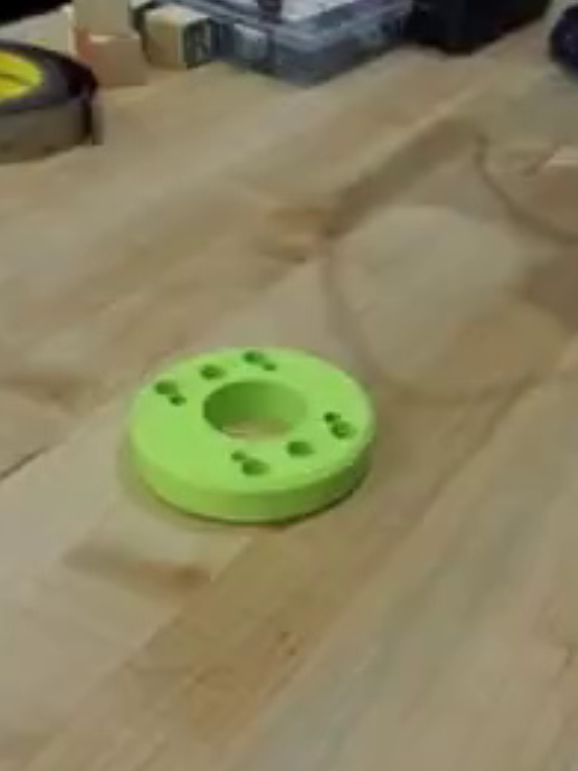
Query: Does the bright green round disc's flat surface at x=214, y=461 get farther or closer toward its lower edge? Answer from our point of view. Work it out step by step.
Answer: Normal (right, down, forward): x=0.01, y=-0.80, z=-0.60
Result: closer
